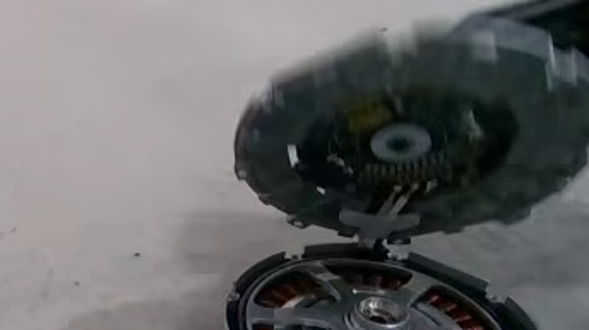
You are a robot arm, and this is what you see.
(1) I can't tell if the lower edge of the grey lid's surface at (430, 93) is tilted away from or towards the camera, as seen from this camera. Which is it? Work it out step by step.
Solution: Normal (right, down, forward): [-0.08, 0.74, -0.67]
Result: away from the camera
